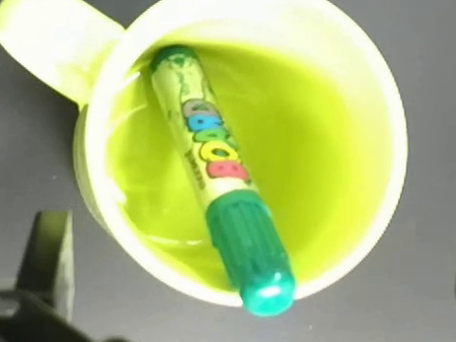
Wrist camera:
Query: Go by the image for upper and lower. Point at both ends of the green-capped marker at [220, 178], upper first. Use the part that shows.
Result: [166, 46] and [276, 314]
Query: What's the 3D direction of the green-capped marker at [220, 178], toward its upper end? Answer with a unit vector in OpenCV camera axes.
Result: x=-0.27, y=-0.64, z=0.72
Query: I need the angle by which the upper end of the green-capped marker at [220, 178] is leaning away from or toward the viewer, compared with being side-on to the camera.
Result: 48 degrees away
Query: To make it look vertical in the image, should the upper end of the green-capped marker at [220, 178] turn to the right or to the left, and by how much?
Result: Turn it 22 degrees right
